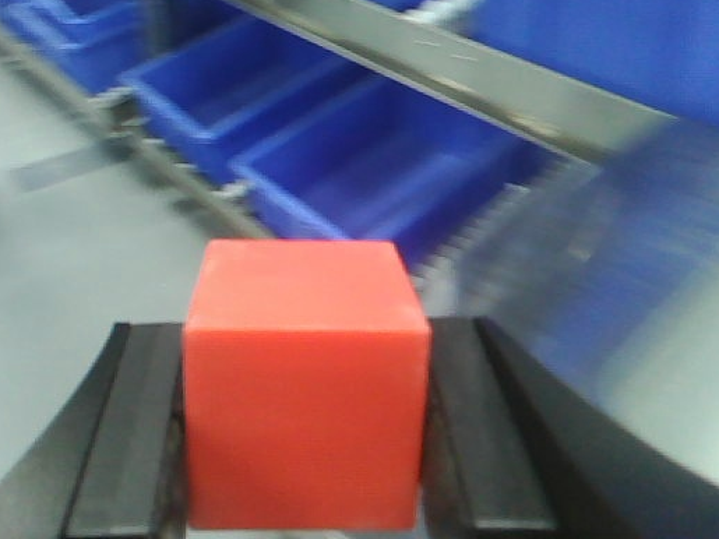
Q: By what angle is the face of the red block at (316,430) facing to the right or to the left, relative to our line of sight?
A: 7° right.
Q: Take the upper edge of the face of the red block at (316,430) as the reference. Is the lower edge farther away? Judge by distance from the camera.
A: Yes.
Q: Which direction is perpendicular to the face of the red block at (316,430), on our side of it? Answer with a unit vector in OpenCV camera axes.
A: x=0.14, y=0.55, z=-0.82
